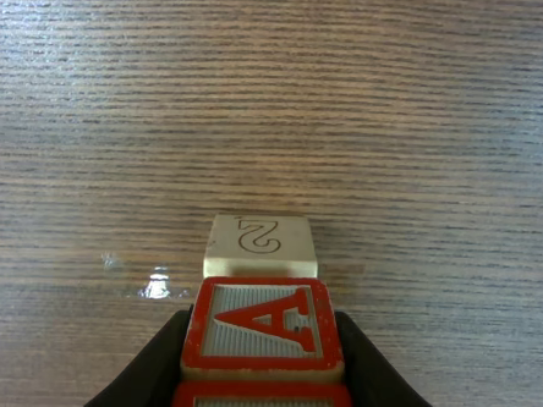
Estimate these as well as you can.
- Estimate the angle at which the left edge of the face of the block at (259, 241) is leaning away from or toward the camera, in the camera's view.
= toward the camera by 4 degrees
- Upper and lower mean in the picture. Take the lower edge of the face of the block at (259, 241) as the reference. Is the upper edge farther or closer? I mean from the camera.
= farther
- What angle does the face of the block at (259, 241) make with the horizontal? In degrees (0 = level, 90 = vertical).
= 89 degrees
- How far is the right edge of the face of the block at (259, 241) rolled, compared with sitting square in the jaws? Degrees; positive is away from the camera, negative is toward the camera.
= 2
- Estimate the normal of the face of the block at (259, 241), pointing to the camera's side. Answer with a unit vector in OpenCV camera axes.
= [0.04, -0.93, -0.37]
